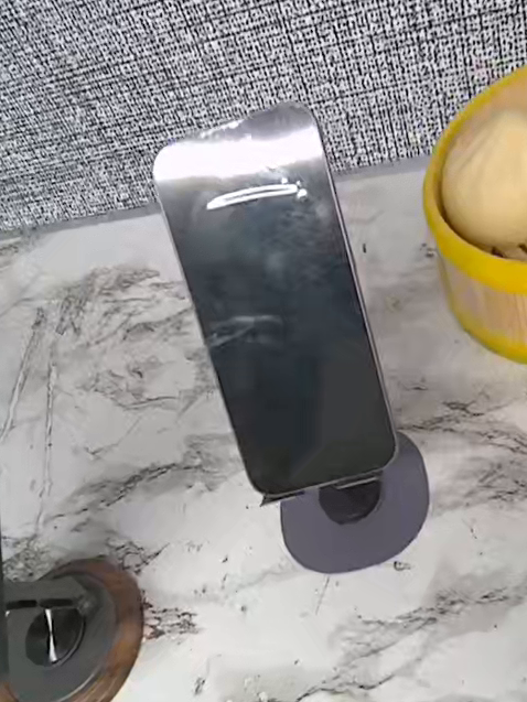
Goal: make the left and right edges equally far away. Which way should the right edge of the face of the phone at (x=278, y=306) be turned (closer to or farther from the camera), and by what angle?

Turn it farther from the camera by 10°

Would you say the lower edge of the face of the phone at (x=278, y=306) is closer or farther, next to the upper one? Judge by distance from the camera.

Farther

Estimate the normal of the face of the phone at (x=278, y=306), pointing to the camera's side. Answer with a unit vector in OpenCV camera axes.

[-0.20, 0.20, -0.96]

